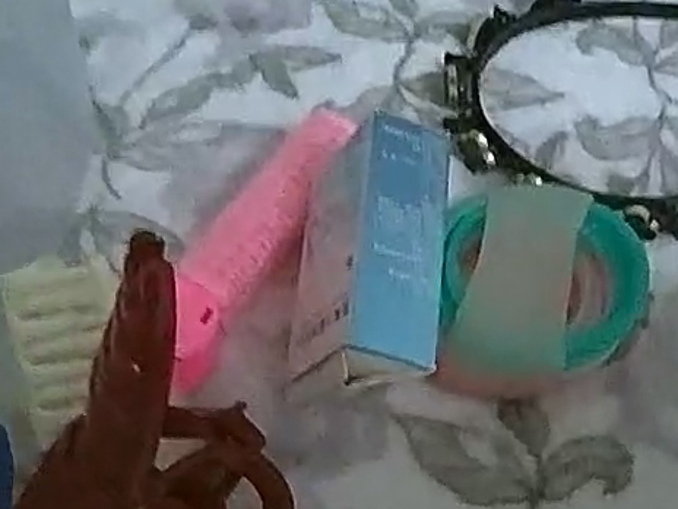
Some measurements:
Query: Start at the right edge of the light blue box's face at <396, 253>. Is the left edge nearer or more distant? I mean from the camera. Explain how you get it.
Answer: Normal (right, down, forward): [0.44, -0.33, -0.84]
Result: Nearer
